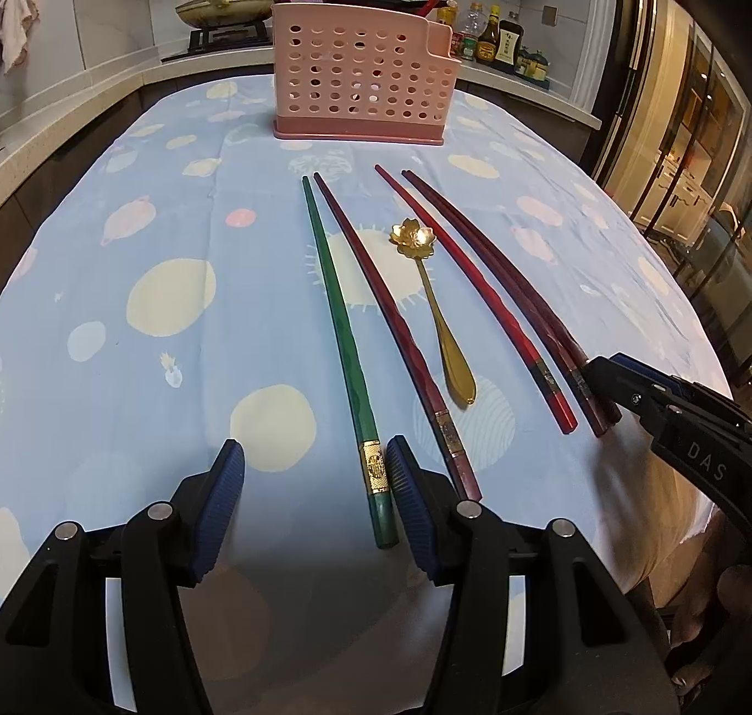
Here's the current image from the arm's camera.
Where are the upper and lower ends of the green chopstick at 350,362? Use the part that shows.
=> 304,177 and 388,548
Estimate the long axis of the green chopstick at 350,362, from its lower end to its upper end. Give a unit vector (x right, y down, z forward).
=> x=-0.23, y=-0.84, z=0.50
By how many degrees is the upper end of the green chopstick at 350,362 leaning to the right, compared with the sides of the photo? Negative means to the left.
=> -13
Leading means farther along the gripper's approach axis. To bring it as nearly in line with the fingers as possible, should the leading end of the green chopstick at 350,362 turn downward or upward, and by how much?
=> turn it 42° downward
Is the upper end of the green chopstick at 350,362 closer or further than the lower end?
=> further
